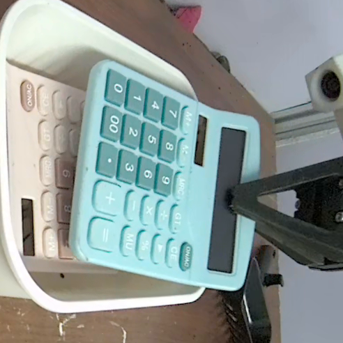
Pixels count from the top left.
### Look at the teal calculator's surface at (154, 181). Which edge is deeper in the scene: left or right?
The right edge.

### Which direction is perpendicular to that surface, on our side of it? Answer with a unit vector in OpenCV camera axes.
(0.77, -0.10, -0.63)

